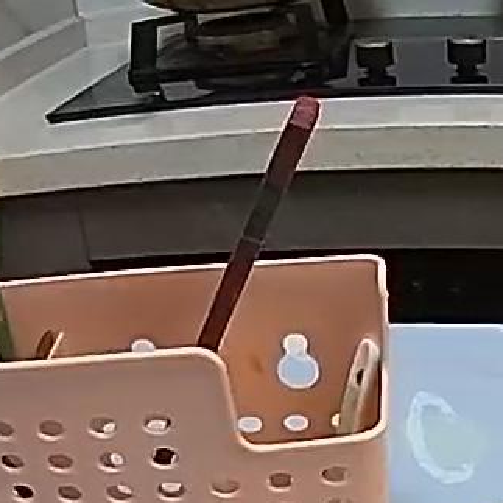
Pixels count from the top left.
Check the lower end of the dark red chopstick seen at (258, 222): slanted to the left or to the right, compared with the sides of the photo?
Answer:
left
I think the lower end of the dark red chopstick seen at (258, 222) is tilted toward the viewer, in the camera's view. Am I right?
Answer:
no
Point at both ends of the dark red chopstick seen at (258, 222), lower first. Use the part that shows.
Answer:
(205, 349) and (313, 97)
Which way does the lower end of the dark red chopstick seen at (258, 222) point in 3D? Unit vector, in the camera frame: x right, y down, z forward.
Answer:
[-0.36, 0.87, 0.35]
